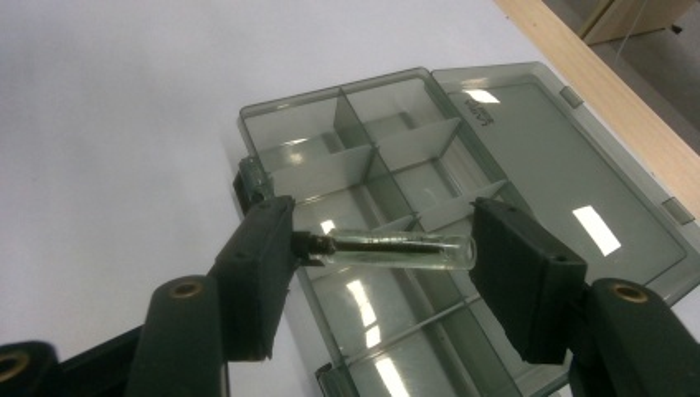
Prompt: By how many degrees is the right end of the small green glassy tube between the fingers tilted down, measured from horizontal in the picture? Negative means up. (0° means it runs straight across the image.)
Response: 3

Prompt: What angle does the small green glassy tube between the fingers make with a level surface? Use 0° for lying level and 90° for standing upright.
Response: 10 deg.

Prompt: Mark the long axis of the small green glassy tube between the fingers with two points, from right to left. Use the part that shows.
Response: (474, 254) and (308, 246)

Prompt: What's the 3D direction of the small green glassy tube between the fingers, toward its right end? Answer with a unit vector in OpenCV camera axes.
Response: (1.00, 0.04, -0.07)

